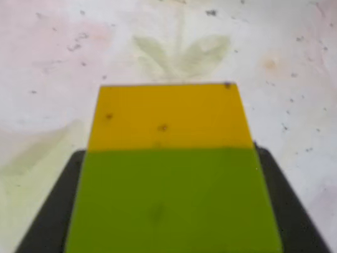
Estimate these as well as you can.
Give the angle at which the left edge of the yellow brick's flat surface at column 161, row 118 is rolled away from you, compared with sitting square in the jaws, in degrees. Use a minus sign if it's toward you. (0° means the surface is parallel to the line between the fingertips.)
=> 1
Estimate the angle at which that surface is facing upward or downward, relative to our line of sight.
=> 46° up
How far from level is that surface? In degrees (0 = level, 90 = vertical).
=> 85°
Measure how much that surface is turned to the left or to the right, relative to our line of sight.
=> 1° left
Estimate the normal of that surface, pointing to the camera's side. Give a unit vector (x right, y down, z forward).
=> [-0.01, -0.70, -0.71]
